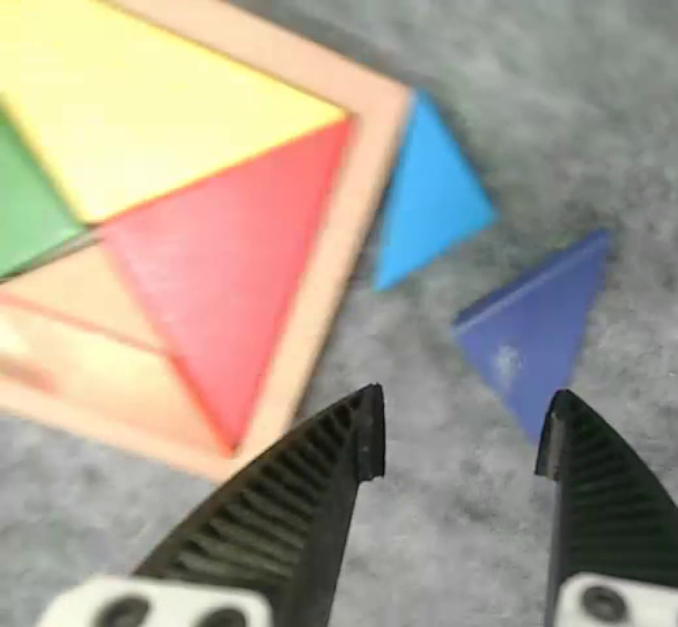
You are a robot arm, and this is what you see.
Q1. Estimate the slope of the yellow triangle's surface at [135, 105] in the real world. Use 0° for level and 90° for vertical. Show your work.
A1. Normal (right, down, forward): (-0.16, 0.36, -0.92)
Up: (-0.15, 0.38, -0.91)
Result: 1°

